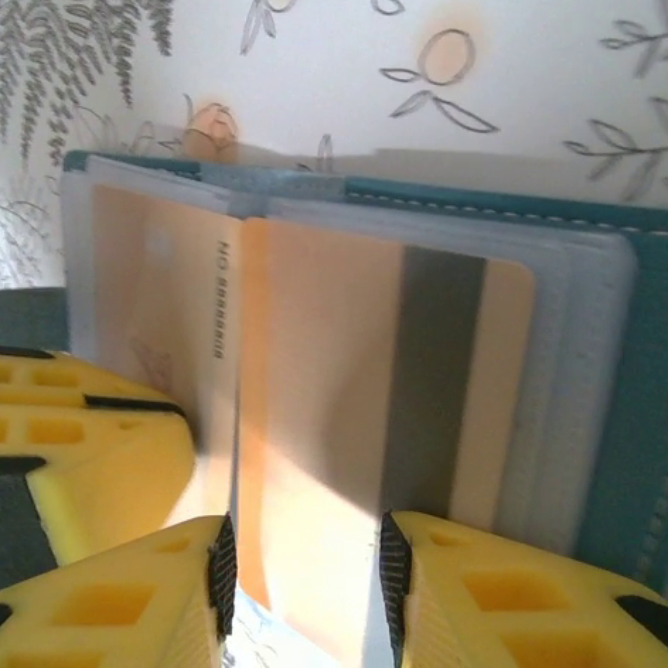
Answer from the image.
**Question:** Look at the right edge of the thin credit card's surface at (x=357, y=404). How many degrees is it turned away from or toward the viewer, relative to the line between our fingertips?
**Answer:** Toward by 40 degrees.

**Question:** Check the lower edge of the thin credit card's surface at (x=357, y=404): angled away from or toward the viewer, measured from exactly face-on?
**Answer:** Away.

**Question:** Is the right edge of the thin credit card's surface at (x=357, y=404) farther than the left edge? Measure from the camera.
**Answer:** No.

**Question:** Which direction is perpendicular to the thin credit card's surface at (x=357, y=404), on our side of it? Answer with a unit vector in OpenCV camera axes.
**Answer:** [-0.59, 0.19, -0.78]

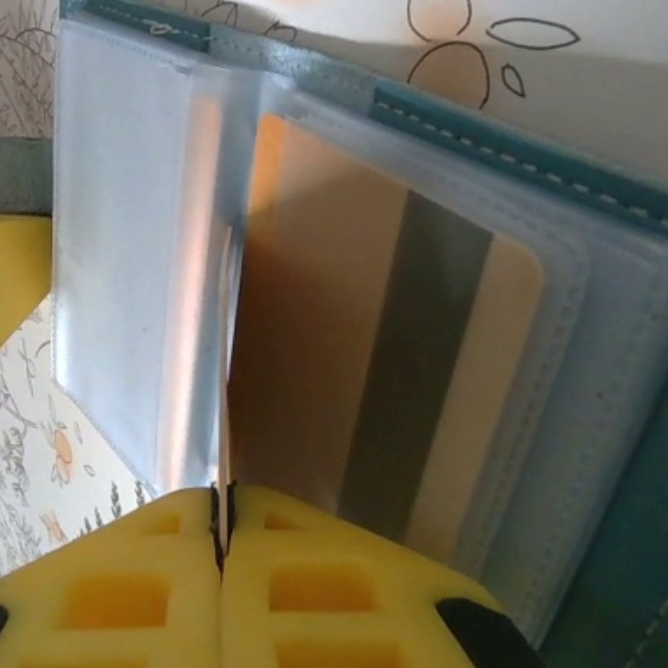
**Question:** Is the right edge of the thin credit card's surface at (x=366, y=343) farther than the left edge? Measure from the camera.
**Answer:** No.

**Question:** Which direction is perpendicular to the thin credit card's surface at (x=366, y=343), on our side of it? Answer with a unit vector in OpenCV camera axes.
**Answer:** [-0.69, 0.19, -0.70]

